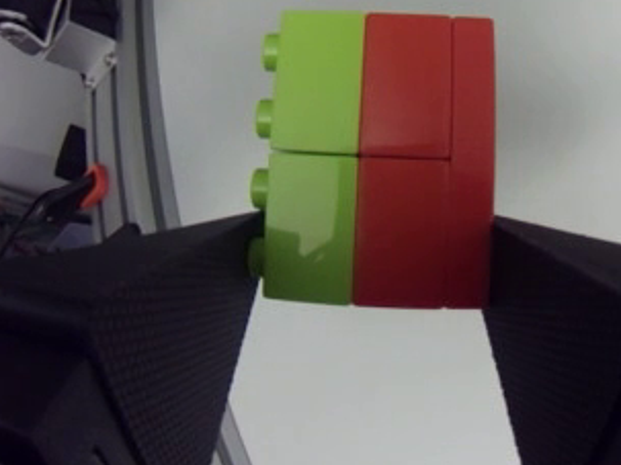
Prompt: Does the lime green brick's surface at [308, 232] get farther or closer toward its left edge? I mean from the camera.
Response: farther

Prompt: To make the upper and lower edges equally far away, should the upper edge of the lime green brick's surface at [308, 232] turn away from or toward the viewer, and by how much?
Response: turn it 6 deg away from the viewer

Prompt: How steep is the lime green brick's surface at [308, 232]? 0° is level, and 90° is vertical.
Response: 29 deg

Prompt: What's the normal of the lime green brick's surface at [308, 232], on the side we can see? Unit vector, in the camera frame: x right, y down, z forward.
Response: [-0.17, 0.10, -0.98]

